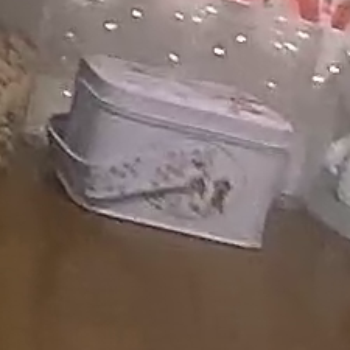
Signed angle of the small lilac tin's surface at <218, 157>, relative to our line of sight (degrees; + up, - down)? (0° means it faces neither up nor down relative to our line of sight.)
-15
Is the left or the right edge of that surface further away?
the right edge
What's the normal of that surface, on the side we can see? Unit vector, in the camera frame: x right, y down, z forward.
(0.31, 0.25, -0.92)
